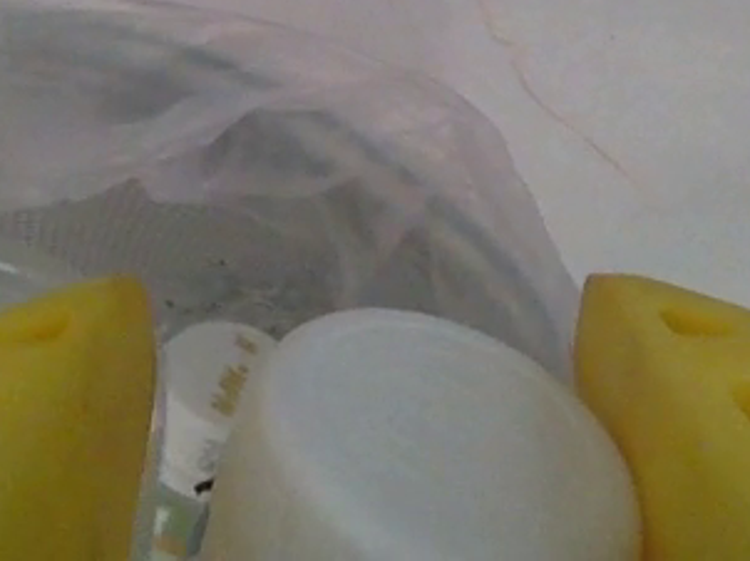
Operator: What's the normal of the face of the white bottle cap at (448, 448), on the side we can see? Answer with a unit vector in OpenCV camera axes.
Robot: (0.18, -0.78, -0.60)
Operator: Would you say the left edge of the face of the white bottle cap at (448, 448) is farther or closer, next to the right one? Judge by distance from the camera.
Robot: closer
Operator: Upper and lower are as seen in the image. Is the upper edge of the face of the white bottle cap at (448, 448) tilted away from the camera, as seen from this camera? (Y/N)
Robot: Y
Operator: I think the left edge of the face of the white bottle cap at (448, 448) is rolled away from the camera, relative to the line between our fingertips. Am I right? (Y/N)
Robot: N
